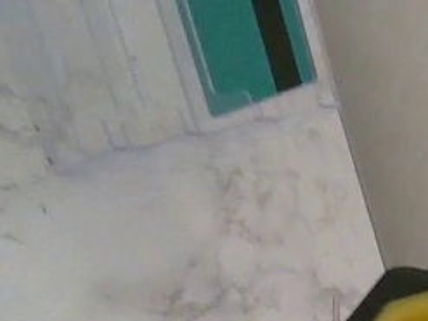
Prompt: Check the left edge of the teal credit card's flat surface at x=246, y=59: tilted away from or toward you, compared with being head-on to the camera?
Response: Away from me.

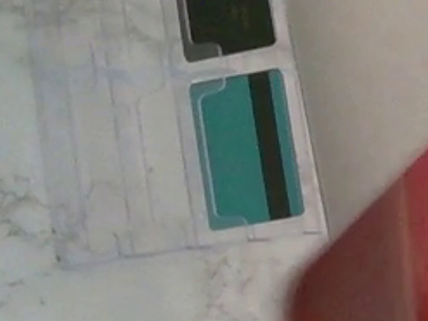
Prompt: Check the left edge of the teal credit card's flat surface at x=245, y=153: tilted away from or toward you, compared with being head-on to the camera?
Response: Away from me.

